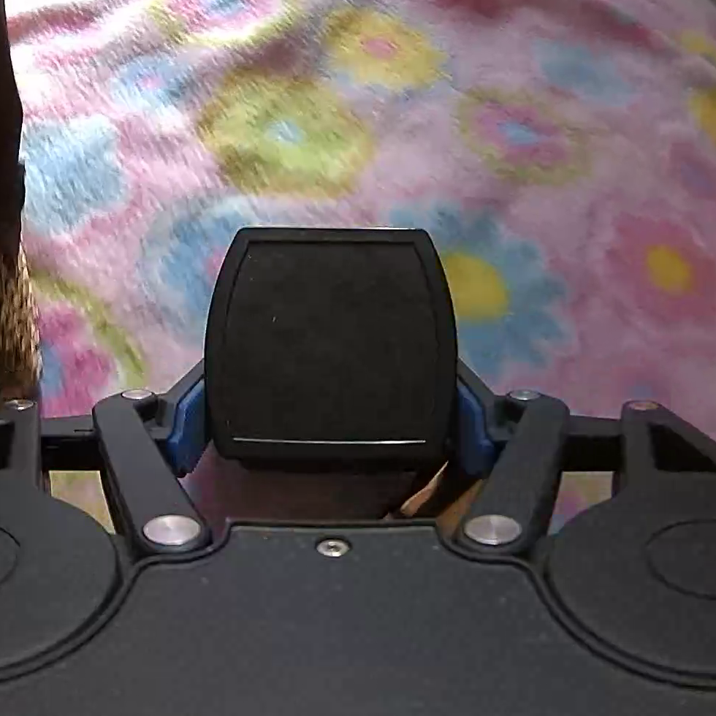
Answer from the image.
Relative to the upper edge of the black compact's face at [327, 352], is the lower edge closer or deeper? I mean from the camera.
Closer
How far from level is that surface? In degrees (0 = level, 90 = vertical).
4 degrees
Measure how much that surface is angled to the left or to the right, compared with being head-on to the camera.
3 degrees to the left
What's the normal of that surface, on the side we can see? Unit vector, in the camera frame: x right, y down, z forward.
[0.00, -0.23, -0.97]
